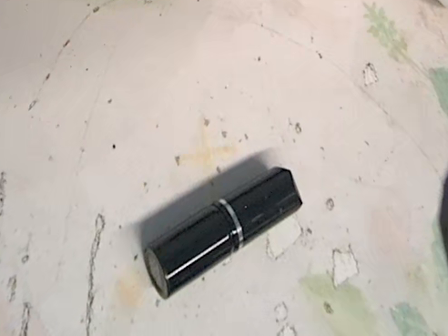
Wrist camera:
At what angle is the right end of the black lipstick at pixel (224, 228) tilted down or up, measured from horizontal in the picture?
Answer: 34° up
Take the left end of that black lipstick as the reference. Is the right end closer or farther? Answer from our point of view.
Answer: farther
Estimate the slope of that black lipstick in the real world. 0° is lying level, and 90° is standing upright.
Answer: 4°
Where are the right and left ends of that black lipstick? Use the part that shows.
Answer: (296, 181) and (149, 278)
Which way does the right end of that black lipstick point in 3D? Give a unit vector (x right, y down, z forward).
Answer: (0.83, -0.43, 0.36)
